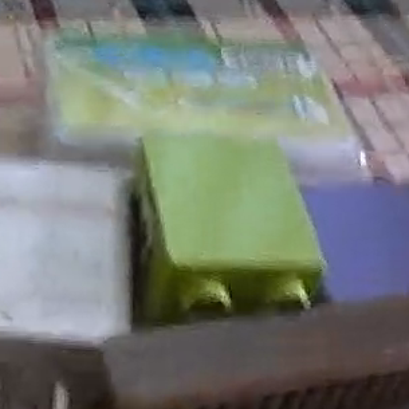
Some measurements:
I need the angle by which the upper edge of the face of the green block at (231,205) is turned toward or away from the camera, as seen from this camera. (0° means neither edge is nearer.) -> 48 degrees away from the camera
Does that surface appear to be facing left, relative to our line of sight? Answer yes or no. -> no
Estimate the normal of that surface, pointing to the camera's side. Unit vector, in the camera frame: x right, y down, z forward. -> x=0.20, y=-0.73, z=-0.66
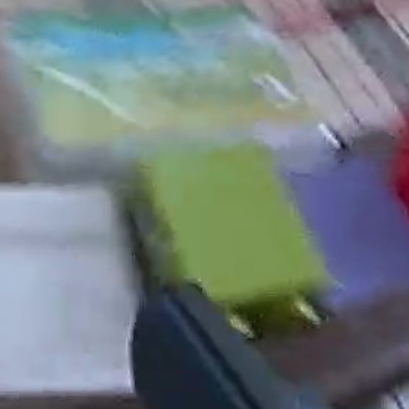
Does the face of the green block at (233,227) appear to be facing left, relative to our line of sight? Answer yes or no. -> no
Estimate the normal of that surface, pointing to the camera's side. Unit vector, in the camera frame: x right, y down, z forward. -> x=0.33, y=-0.63, z=-0.70
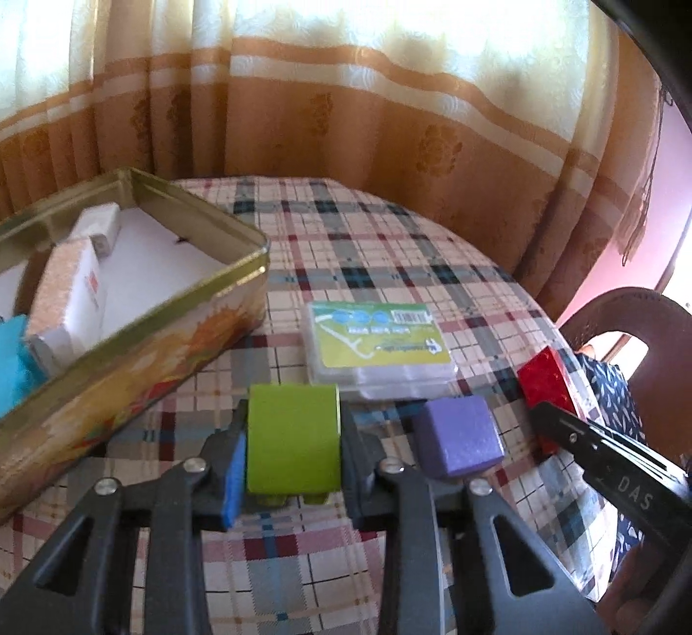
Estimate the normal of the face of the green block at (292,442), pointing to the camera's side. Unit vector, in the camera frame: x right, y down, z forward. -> x=0.13, y=-0.44, z=-0.89
